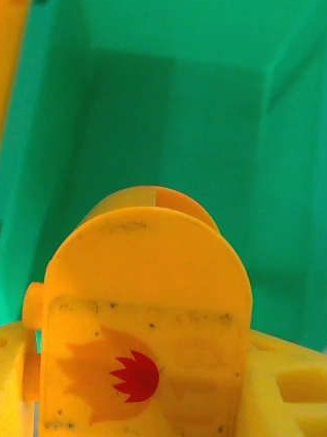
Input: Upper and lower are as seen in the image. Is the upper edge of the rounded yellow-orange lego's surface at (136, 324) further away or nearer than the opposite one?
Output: nearer
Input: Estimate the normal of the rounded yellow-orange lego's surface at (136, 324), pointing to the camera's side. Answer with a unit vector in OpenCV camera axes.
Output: [0.03, 0.13, -0.99]
